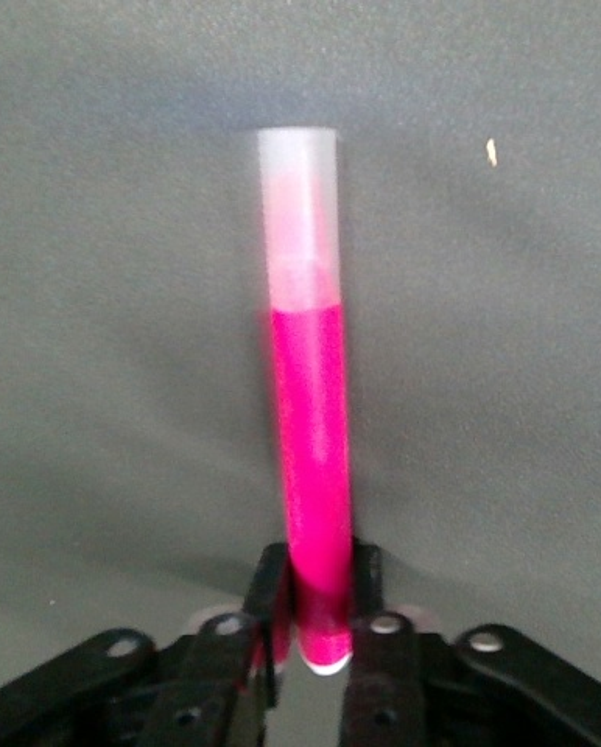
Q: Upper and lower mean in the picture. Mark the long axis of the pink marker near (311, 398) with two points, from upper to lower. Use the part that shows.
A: (296, 127) and (327, 673)
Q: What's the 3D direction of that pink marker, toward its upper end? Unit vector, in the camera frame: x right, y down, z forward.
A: (-0.06, -0.97, -0.24)
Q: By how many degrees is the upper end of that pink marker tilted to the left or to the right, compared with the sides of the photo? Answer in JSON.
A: {"direction": "left", "degrees": 3}
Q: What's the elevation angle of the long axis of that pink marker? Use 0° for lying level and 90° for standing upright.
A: 5°
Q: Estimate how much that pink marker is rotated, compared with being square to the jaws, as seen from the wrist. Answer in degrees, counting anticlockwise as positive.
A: 1
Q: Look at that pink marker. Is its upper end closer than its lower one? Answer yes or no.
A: Yes
